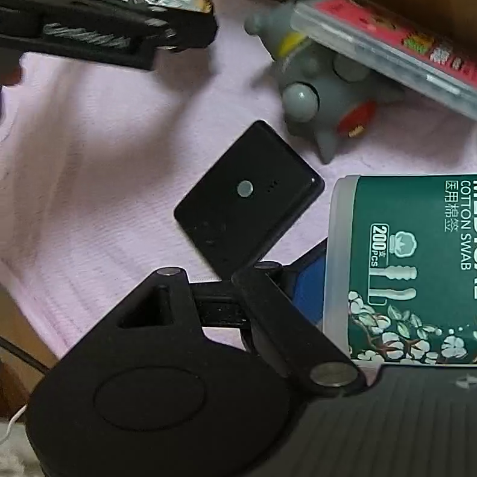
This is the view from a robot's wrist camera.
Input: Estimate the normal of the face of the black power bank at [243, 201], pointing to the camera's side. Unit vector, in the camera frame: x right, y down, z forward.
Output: (-0.46, -0.20, -0.87)
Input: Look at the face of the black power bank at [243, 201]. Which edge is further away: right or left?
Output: left
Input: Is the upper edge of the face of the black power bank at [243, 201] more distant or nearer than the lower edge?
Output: more distant
